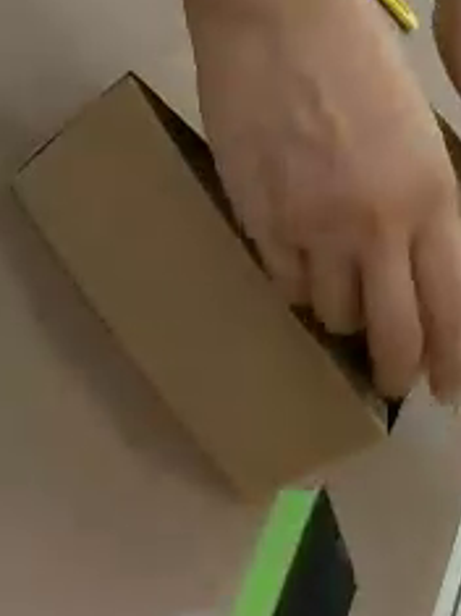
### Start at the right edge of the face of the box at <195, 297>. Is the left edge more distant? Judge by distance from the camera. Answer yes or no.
Yes.

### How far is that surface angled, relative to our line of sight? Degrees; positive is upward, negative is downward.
-28

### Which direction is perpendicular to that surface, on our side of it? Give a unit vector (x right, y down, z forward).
x=-0.40, y=0.44, z=-0.81

